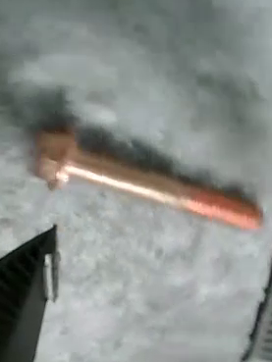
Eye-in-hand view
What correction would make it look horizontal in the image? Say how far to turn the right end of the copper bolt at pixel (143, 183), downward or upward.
turn it 17 degrees upward
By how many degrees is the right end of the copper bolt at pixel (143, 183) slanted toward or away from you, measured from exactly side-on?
19 degrees away from me
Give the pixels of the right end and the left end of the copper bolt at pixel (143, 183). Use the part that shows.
(262, 219) and (34, 150)
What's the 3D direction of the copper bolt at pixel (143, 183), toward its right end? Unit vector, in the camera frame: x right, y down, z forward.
[0.91, 0.28, 0.30]
